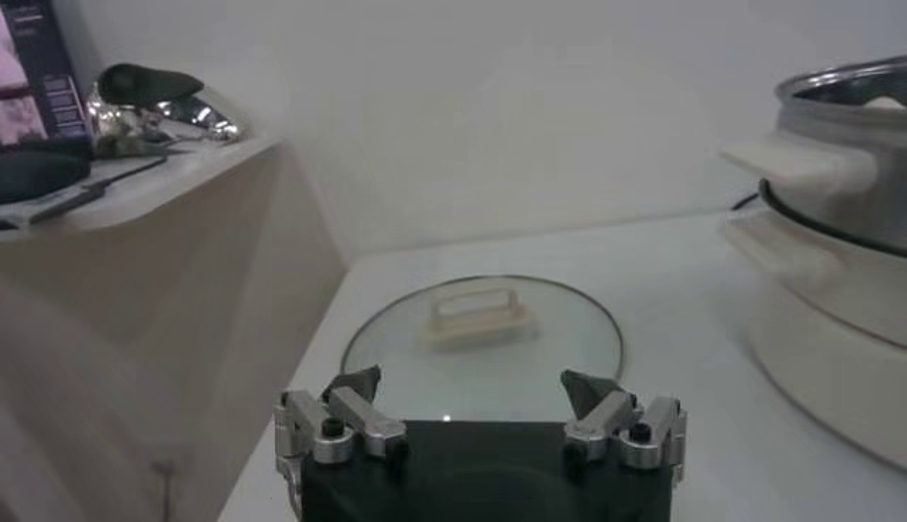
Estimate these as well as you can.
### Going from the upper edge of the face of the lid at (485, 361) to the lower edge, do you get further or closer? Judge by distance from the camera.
closer

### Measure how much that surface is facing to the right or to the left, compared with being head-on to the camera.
left by 8 degrees

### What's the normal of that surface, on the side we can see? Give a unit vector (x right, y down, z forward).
(-0.12, -0.88, -0.47)

